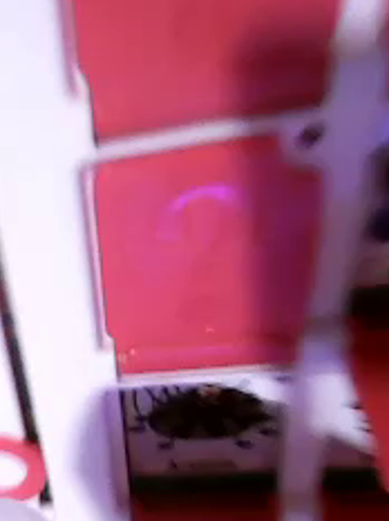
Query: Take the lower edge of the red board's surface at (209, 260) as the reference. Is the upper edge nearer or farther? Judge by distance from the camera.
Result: Nearer
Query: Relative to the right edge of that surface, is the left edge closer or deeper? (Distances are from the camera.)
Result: Closer
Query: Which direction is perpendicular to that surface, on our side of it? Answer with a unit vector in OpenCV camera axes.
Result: [0.11, 0.59, -0.80]
